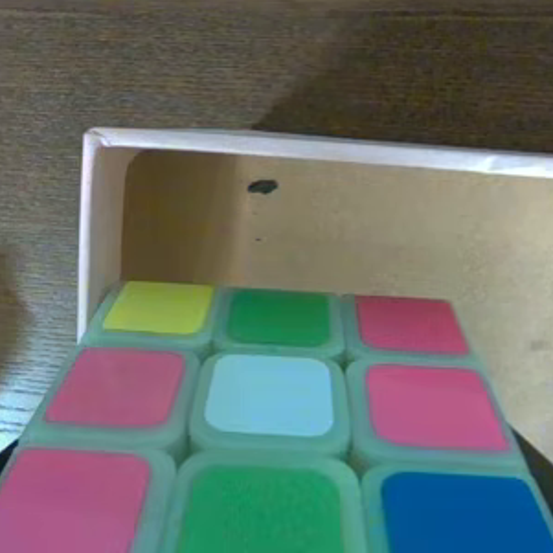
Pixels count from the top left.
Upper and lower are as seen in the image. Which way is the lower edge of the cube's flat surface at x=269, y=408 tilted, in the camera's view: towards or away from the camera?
Towards
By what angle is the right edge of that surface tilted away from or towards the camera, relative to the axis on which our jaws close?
1° towards
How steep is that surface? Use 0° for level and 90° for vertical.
74°
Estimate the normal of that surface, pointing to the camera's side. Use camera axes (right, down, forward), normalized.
x=0.01, y=-0.87, z=-0.50
